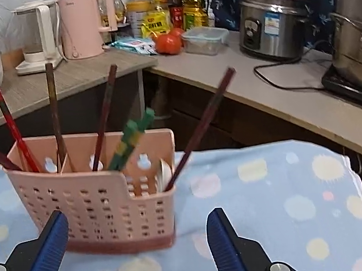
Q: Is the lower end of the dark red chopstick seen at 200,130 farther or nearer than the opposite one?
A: Farther.
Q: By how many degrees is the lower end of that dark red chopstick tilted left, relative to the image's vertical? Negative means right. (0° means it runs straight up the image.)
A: 28
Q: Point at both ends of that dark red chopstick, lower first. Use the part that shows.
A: 166,191 and 232,67
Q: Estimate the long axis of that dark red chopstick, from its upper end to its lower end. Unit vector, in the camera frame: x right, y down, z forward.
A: (-0.42, 0.81, 0.41)
